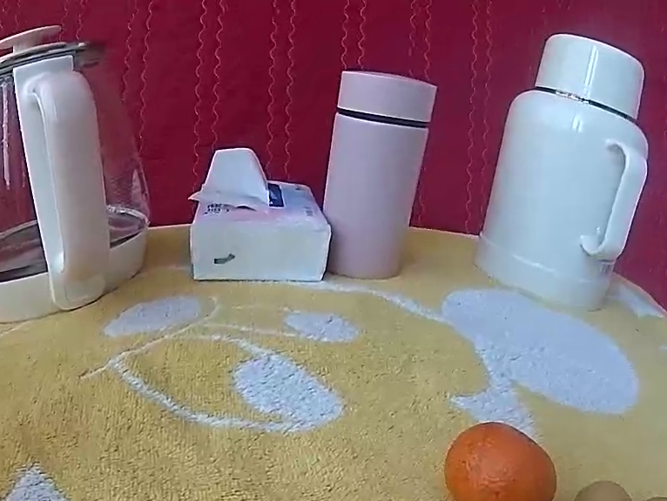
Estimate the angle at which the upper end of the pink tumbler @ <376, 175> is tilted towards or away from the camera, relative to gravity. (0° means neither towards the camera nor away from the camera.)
4 degrees towards the camera
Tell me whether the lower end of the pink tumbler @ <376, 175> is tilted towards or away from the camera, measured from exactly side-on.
away from the camera
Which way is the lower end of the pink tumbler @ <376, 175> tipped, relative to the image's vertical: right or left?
left
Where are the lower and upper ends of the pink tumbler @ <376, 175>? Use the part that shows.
<359, 277> and <394, 75>
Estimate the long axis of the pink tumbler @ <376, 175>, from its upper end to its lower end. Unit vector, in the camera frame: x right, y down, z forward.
(-0.12, 0.93, 0.35)
